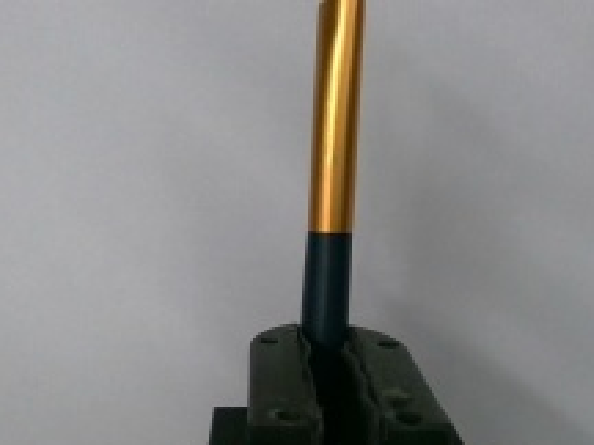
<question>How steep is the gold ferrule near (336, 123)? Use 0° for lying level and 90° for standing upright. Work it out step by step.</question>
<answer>Ends: upper (344, 1); lower (329, 232)
Axis, lower to upper (right, down, forward): x=0.05, y=-1.00, z=-0.07
Up: x=-0.04, y=-0.30, z=-0.95
Result: 21 degrees.</answer>
